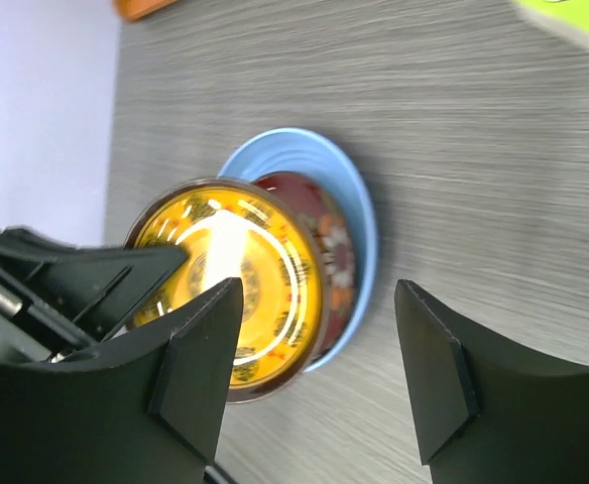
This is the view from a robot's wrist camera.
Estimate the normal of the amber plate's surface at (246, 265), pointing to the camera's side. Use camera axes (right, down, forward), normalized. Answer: (-0.33, 0.13, -0.94)
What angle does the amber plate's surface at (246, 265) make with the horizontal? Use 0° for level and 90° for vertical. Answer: 26°
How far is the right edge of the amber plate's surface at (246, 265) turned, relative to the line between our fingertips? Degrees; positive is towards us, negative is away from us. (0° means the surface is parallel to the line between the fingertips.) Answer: 15
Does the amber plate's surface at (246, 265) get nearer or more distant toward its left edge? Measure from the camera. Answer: More distant
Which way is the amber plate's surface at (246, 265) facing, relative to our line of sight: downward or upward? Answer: Down
